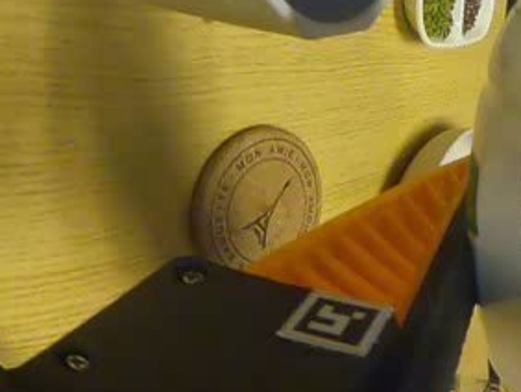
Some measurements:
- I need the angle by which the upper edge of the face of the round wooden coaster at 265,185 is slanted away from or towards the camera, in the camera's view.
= 10 degrees towards the camera
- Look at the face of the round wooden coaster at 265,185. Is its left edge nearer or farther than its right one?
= Nearer
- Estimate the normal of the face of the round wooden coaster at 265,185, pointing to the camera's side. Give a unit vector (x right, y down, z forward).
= (0.75, 0.12, -0.65)
